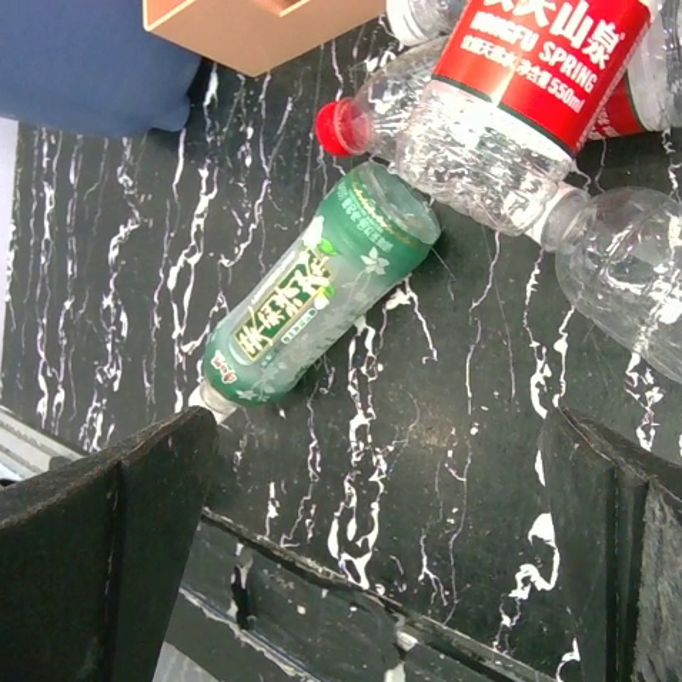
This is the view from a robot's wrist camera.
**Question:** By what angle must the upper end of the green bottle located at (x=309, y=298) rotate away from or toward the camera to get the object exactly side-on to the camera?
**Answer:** turn it away from the camera by 34°

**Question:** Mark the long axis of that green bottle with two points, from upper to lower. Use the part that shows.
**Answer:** (x=413, y=188) and (x=202, y=412)

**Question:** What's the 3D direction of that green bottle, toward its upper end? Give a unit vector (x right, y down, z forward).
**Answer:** [0.60, -0.59, -0.54]

